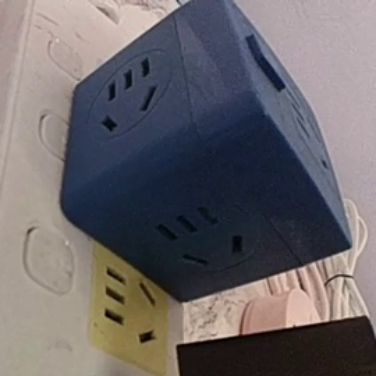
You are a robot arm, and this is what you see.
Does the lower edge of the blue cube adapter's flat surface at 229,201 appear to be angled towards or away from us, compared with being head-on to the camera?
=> away
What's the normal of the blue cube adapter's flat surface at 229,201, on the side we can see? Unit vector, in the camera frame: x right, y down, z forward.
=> x=-0.01, y=0.68, z=-0.74
